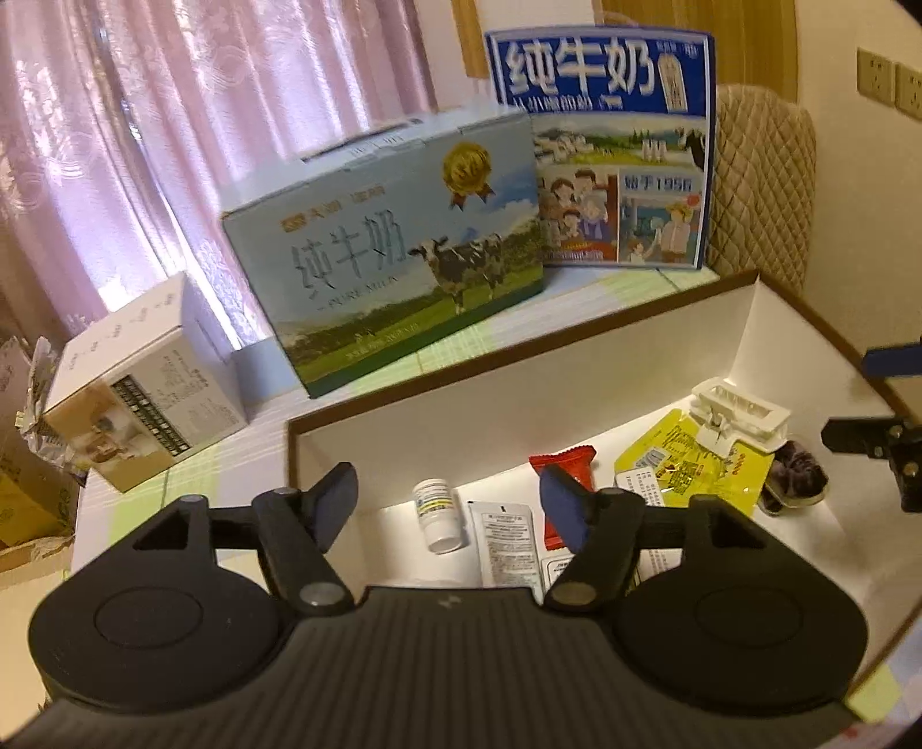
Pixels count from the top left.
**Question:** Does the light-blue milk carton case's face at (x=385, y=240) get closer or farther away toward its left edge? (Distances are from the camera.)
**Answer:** closer

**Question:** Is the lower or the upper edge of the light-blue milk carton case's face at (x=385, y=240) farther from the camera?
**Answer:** lower

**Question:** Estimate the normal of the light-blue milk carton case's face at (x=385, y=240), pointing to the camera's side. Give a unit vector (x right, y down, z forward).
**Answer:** [0.45, 0.58, -0.68]

